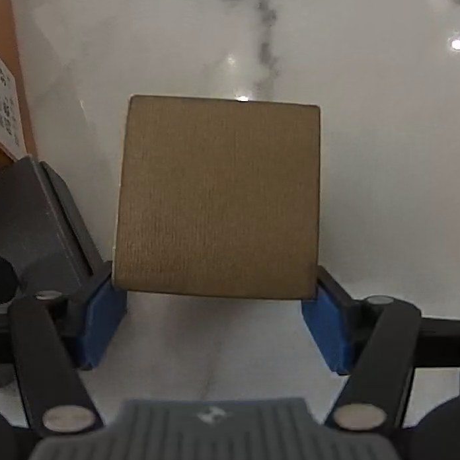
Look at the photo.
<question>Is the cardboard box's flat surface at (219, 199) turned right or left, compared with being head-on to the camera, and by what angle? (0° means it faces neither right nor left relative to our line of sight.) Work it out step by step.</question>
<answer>Normal (right, down, forward): (-0.02, -0.05, -1.00)
Result: Left by 2°</answer>
